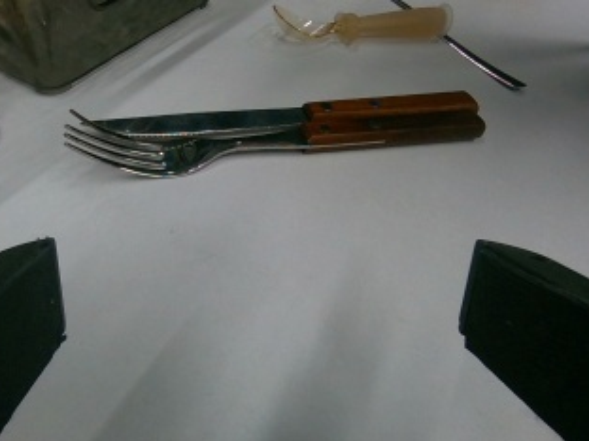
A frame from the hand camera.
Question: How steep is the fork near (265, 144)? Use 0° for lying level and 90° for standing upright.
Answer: 2 deg

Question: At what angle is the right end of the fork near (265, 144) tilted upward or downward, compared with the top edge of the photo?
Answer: 6 deg up

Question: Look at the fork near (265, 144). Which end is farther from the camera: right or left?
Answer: right

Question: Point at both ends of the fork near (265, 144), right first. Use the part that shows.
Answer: (484, 122) and (68, 166)

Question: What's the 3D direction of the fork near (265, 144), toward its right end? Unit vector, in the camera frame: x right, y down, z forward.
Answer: (0.94, -0.13, 0.33)

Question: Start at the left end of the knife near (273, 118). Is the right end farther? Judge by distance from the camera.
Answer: yes

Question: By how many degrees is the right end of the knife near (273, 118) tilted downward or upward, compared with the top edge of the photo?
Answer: 6 deg up

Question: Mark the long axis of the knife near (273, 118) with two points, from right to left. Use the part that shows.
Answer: (479, 98) and (90, 137)

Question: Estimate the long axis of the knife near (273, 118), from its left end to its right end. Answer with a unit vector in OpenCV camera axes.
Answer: (0.94, -0.13, 0.31)

